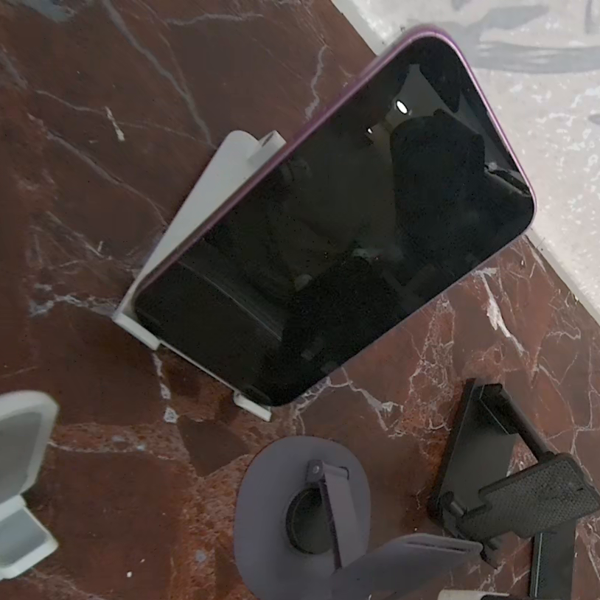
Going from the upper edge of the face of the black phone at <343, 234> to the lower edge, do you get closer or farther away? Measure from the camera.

farther away

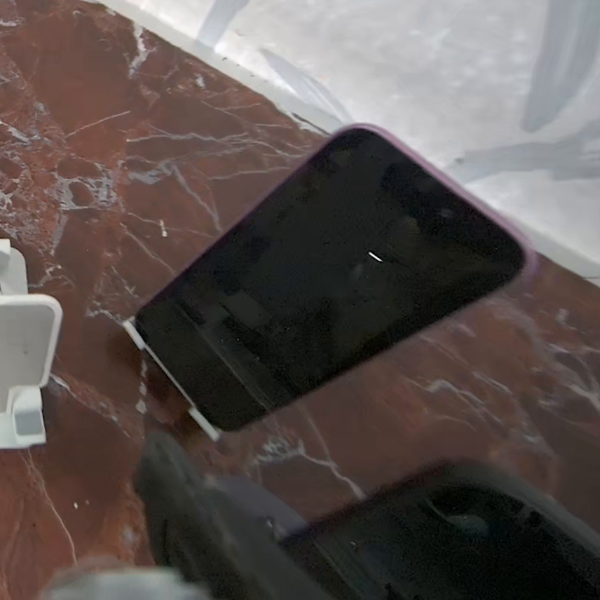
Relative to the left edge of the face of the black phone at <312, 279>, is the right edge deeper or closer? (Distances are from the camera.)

closer

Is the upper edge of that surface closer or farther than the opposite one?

closer

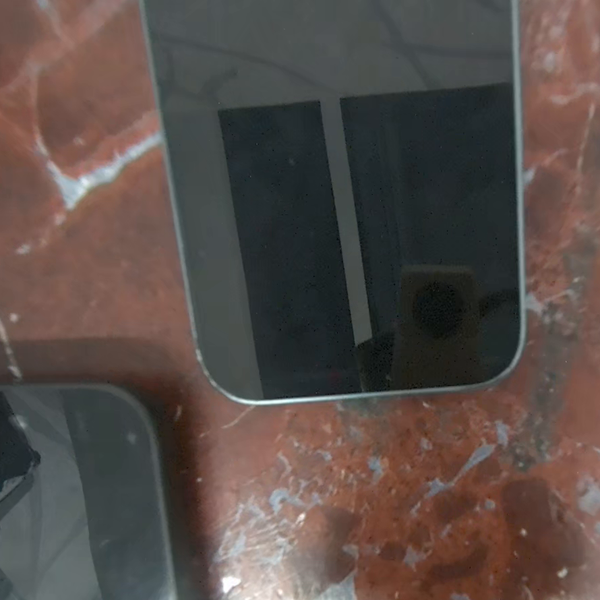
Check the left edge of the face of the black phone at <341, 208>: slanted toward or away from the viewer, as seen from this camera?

away

